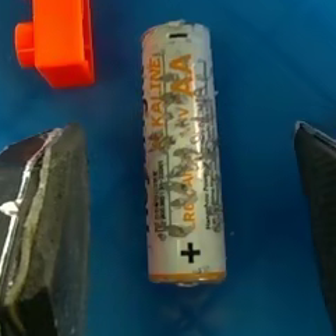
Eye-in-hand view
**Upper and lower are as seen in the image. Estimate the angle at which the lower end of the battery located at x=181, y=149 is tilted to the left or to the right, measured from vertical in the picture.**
Right by 2 degrees.

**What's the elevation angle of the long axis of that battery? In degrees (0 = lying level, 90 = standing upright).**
1 degree.

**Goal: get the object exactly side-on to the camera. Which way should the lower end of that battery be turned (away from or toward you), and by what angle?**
Turn it away from me by 7 degrees.

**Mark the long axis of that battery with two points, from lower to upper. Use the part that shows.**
x=186, y=285 and x=177, y=21

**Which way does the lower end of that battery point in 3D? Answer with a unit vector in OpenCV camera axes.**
[0.02, 1.00, -0.08]

